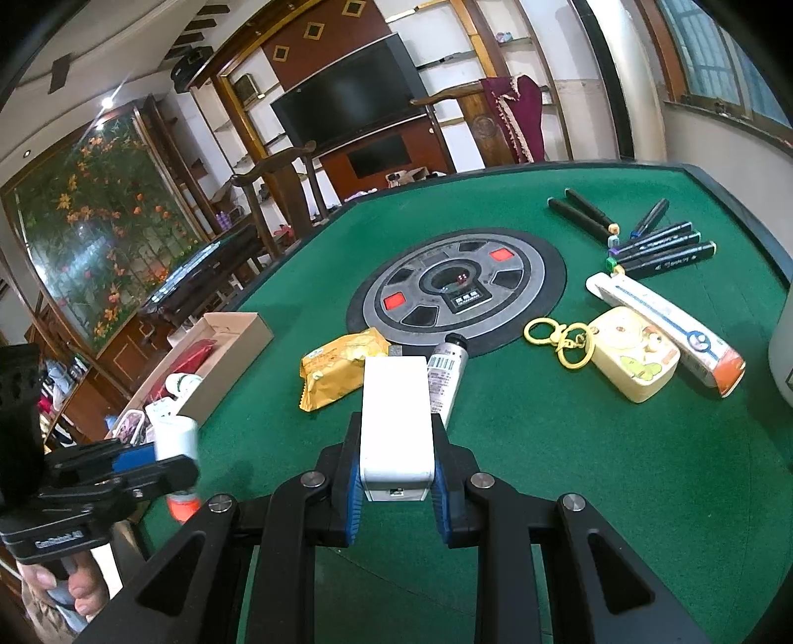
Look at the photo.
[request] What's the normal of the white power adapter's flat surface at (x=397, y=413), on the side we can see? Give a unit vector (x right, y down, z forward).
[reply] (-0.03, -0.71, -0.71)
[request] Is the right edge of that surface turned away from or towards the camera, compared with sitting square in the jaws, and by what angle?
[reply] 3 degrees towards
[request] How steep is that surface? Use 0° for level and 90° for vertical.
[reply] 20 degrees
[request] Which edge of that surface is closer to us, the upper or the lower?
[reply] lower
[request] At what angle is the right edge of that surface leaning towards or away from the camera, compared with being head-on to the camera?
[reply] 2 degrees towards
